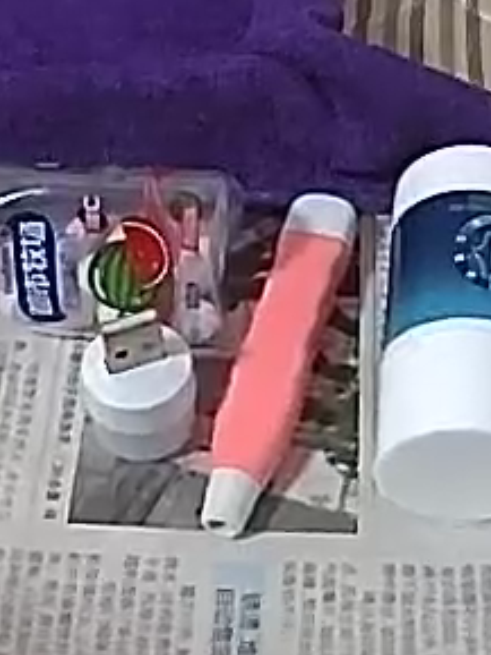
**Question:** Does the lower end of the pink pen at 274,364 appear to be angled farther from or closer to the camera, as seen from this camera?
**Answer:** Closer.

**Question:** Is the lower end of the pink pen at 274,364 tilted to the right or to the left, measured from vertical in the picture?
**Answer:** Left.

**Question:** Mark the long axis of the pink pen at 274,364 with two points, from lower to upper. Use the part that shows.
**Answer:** 218,534 and 329,194

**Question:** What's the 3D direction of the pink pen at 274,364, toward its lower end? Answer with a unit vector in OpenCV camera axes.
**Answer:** (-0.28, 0.79, -0.54)

